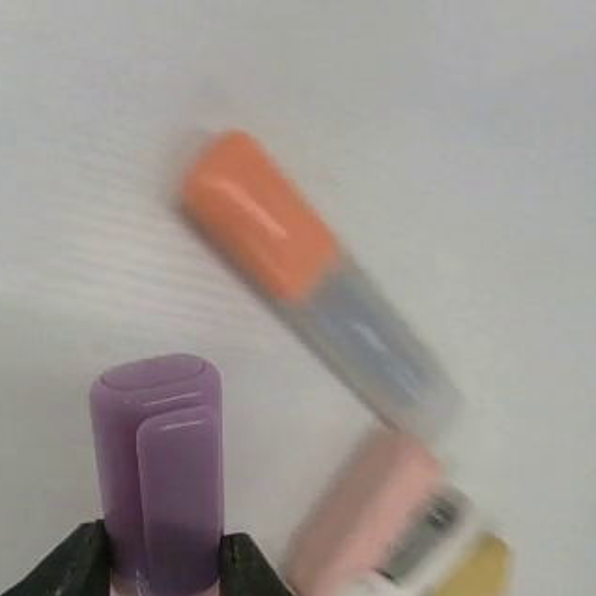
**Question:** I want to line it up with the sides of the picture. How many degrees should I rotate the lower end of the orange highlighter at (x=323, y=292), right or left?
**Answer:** Turn it left by 39°.

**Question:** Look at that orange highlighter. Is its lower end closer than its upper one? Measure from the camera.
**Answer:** No.

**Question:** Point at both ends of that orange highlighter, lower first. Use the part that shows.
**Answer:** (x=437, y=434) and (x=204, y=147)

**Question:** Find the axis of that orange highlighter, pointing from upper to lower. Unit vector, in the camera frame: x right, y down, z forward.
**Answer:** x=0.54, y=0.63, z=0.56

